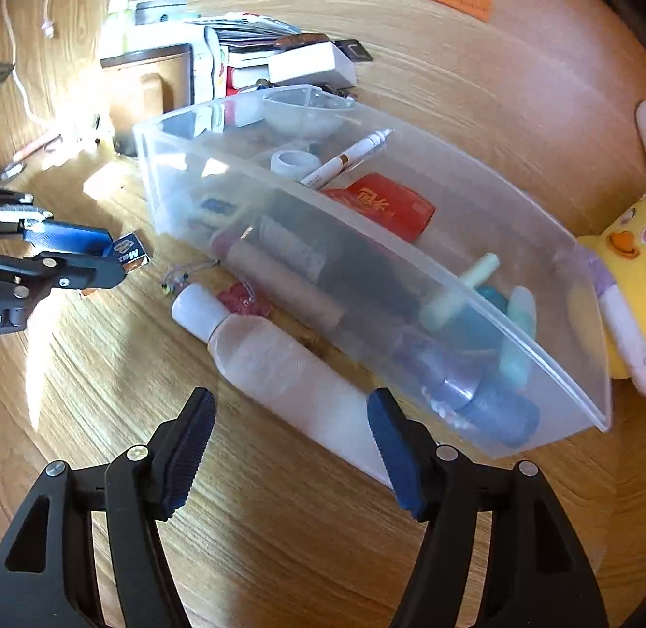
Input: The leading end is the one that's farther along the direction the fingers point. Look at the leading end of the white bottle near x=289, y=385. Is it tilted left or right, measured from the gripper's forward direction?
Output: Left
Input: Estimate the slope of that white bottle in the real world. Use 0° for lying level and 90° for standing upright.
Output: 6°
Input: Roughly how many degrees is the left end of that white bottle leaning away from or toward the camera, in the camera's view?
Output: Away from the camera by 2°
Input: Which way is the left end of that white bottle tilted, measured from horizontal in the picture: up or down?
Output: Up
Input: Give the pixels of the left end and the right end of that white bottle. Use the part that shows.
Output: x=180, y=293 and x=401, y=470
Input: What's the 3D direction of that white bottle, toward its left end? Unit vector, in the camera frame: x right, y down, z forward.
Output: [-0.79, -0.61, 0.09]
